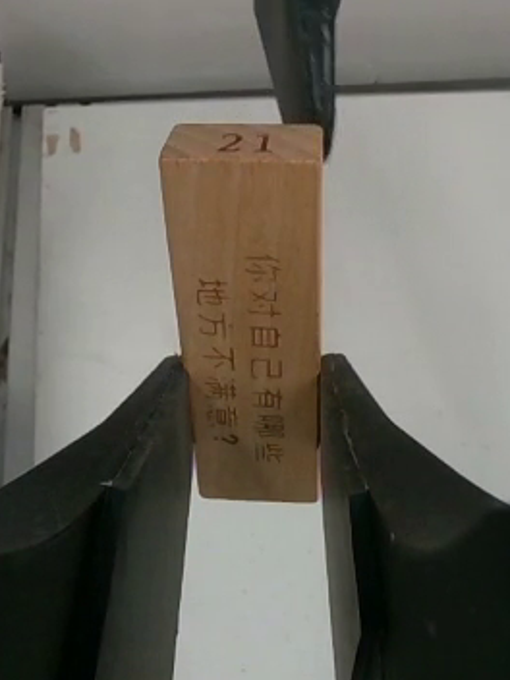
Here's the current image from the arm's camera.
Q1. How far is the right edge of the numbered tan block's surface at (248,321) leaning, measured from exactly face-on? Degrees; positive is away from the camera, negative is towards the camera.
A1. -3

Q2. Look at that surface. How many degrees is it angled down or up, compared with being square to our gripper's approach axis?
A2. 17 degrees up

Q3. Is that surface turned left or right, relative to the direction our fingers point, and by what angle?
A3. 0 degrees

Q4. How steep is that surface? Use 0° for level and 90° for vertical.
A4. 72 degrees

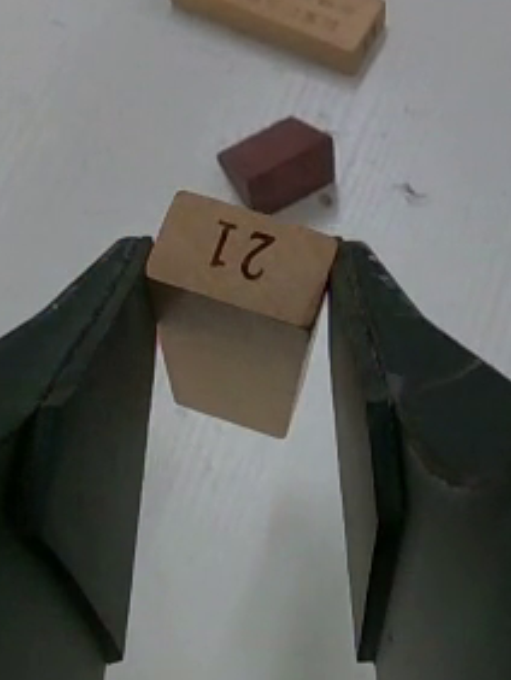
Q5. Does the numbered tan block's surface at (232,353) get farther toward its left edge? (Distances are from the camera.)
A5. Yes

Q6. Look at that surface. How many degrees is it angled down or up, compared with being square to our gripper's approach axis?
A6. 9 degrees down

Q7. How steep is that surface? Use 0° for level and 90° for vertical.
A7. 87 degrees

